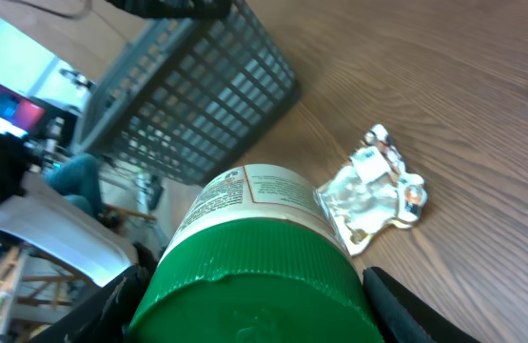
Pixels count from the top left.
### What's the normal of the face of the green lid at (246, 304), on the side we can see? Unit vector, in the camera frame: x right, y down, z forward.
[0.01, 0.28, -0.96]

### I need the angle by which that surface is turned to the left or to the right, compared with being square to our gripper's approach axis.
right by 1°

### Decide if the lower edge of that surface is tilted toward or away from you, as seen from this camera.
away

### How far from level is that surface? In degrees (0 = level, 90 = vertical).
61°

